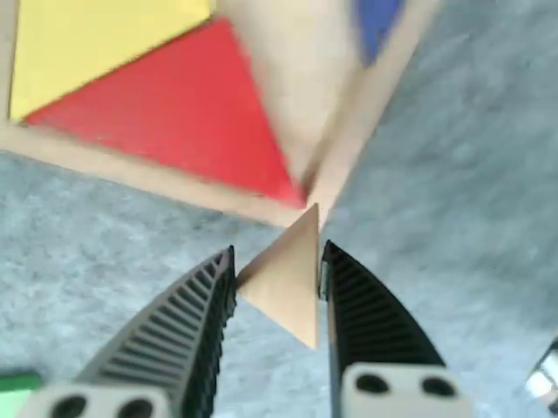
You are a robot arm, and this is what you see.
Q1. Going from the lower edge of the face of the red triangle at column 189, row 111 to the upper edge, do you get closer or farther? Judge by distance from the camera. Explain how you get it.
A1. Normal (right, down, forward): (0.13, 0.59, -0.80)
Result: closer

